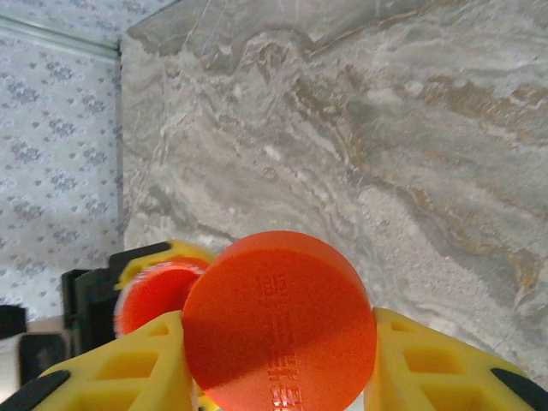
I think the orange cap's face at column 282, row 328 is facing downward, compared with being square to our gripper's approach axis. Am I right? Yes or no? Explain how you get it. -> Normal (right, down, forward): (-0.10, 0.11, -0.99)
Fingers: (0.00, -0.43, 0.91)
Result: No
